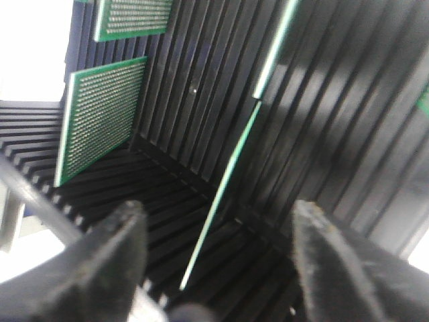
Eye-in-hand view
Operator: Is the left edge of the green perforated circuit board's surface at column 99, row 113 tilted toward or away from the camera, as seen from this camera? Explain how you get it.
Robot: Normal (right, down, forward): [0.93, 0.36, -0.10]
Result: toward
